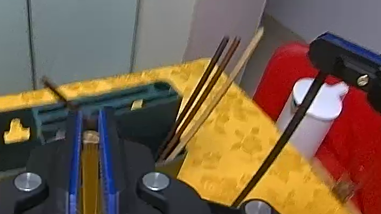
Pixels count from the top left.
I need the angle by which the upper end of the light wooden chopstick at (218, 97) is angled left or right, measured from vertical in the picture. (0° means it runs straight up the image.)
Right by 36 degrees.
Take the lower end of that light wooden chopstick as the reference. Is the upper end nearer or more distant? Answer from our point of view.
Nearer.
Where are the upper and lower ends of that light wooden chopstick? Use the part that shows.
(263, 28) and (167, 162)
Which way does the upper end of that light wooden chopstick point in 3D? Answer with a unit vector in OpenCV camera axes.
(0.57, -0.78, -0.27)
